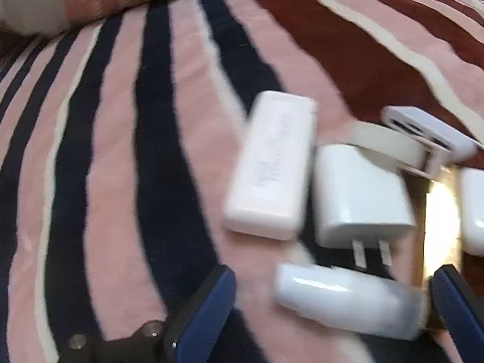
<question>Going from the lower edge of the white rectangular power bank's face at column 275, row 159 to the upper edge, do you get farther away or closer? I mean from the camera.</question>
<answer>Farther away.</answer>
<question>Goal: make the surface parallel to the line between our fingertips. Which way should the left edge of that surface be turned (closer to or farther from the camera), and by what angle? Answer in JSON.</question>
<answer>{"turn": "farther", "degrees": 9}</answer>
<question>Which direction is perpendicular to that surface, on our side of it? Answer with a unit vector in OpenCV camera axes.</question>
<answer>(-0.09, -0.54, -0.84)</answer>
